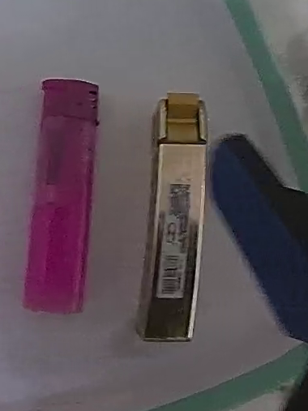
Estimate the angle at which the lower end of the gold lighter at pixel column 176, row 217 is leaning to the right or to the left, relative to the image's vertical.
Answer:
3° to the left
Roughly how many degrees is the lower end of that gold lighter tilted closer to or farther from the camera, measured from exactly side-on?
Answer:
4° closer to the camera
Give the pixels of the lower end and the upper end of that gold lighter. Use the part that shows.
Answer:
column 165, row 341 and column 179, row 92
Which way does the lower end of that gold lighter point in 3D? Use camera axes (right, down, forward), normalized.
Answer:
[-0.03, 1.00, -0.09]
